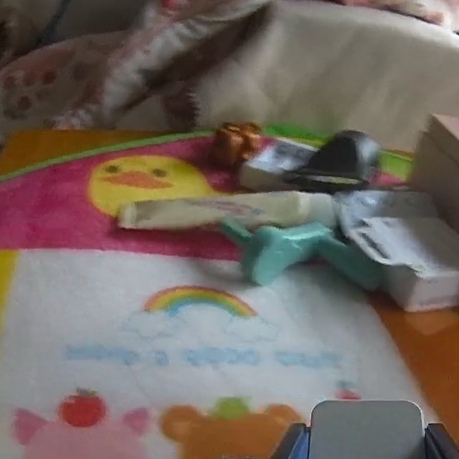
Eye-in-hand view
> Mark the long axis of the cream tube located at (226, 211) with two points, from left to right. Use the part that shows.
(117, 218) and (335, 206)
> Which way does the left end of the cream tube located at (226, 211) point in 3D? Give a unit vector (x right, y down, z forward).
x=-1.00, y=0.05, z=-0.08
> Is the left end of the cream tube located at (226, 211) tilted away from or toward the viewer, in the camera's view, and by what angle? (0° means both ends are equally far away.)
4° toward the viewer
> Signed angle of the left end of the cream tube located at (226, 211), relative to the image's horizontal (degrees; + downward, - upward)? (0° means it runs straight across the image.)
3
